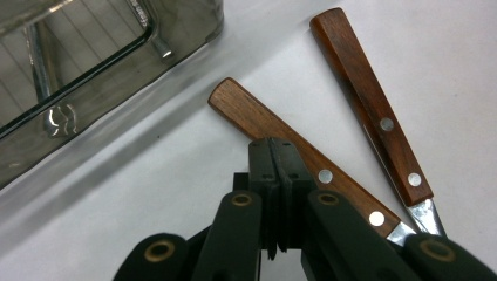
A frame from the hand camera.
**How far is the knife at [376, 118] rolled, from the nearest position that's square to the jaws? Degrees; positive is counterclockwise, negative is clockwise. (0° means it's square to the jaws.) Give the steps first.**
Ends: upper [322, 12]; lower [436, 237]
Axis, lower to upper (right, down, forward): (-0.40, -0.91, 0.11)
Fingers: (0.00, -0.30, 0.95)
Result: 26

